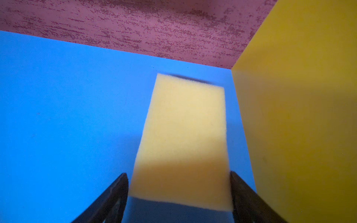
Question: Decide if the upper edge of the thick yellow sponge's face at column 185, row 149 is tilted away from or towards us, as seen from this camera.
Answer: away

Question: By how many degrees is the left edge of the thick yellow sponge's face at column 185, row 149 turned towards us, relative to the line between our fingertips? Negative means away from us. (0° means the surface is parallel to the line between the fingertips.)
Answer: 6

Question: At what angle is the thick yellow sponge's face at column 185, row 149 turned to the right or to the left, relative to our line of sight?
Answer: right by 11 deg

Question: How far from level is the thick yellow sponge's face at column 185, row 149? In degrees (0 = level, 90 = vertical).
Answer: 2 deg

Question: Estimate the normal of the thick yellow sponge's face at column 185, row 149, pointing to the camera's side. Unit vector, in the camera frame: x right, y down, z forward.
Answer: (0.14, -0.46, -0.88)

